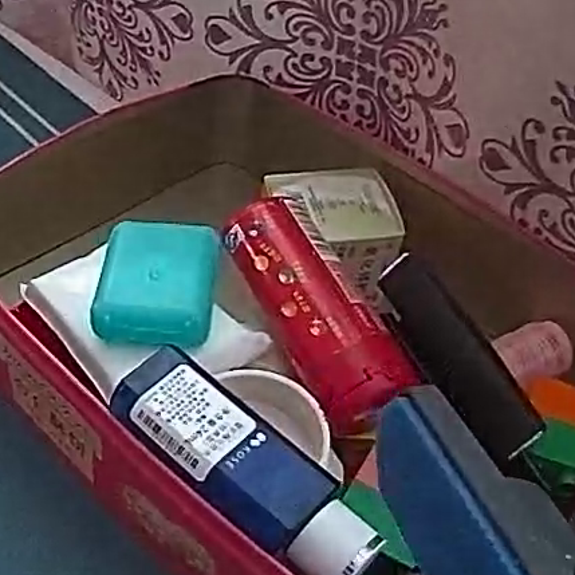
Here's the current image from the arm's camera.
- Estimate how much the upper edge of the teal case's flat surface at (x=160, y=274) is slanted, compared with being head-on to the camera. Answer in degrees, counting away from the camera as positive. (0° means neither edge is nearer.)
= 42
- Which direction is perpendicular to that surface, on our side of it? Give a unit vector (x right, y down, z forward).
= (0.13, -0.66, -0.74)
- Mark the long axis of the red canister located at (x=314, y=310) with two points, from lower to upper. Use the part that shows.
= (x=384, y=412) and (x=241, y=209)
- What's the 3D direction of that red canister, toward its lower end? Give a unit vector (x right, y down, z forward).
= (0.51, 0.72, -0.47)
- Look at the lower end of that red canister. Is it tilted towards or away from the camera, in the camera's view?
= towards the camera
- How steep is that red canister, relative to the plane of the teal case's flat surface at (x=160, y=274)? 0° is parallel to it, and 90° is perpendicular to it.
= 3°
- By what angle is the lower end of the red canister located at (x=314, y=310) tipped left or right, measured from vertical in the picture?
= 35° right
